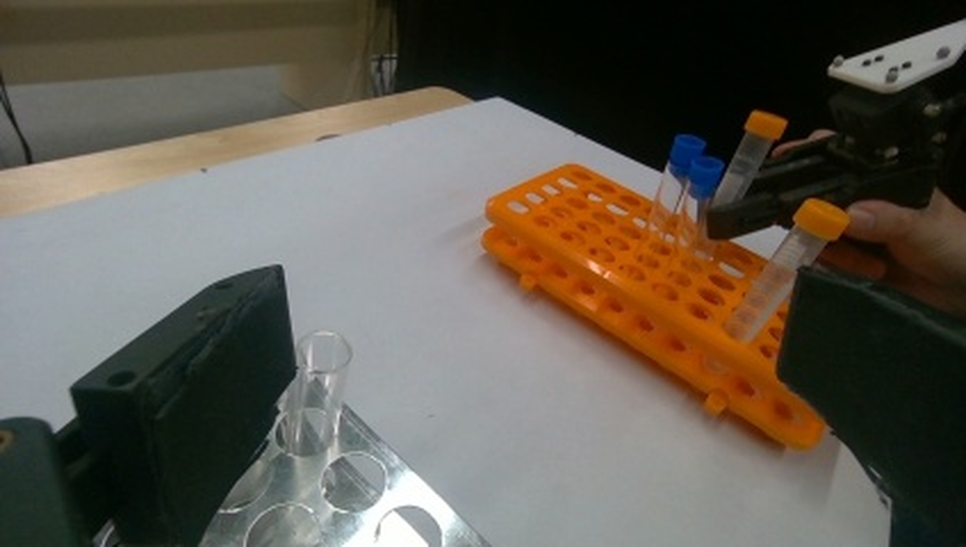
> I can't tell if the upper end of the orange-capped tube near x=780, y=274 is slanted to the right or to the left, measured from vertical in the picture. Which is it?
to the right
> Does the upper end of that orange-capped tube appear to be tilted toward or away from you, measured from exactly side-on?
toward me
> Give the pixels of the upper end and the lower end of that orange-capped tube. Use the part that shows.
x=831, y=205 and x=733, y=337
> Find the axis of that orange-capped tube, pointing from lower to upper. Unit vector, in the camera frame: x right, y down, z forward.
[0.20, -0.77, -0.61]
